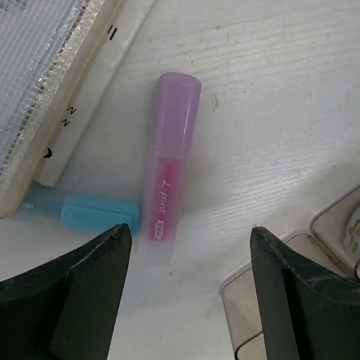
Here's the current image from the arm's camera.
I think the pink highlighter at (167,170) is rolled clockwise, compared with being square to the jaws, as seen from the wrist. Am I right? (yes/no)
yes
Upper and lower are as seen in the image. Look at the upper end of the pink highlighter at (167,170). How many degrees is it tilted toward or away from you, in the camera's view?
toward me by 16 degrees
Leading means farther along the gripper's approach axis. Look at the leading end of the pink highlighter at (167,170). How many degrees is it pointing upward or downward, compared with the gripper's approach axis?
upward by 58 degrees
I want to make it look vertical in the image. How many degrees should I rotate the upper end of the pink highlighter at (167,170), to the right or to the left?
turn it to the left by 9 degrees
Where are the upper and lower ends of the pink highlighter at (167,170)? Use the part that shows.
(183,74) and (152,264)
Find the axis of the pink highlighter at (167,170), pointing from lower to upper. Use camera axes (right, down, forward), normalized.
[0.17, -0.95, -0.28]
